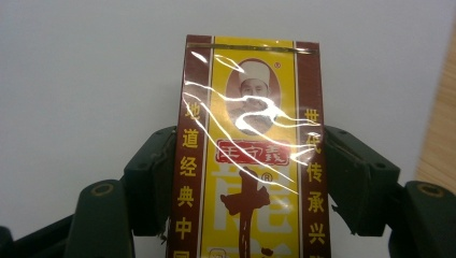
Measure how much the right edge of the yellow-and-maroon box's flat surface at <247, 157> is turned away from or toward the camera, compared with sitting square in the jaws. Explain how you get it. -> Normal (right, down, forward): [0.02, -0.23, -0.97]
Line between the fingertips: [1.00, 0.01, 0.01]
Result: away by 1 degree
